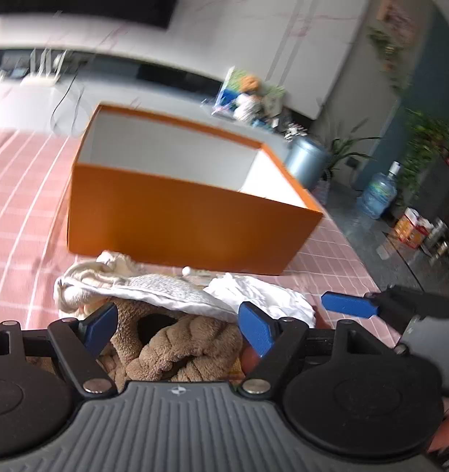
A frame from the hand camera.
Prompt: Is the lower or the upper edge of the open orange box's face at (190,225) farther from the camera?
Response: Lower.

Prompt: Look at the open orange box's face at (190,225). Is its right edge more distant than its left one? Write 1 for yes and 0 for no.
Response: 1

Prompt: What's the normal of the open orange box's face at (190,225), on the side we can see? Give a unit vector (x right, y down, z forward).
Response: x=0.25, y=0.68, z=-0.69

